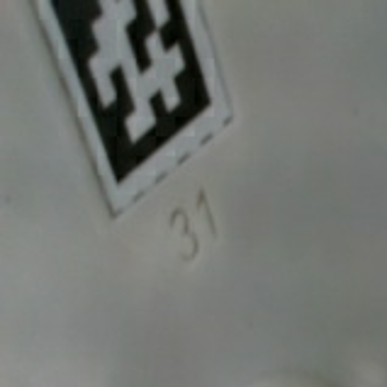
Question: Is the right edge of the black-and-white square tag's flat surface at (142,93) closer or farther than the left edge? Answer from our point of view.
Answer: Closer

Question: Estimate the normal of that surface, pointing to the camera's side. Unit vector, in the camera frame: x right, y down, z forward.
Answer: (-0.17, 0.19, -0.97)

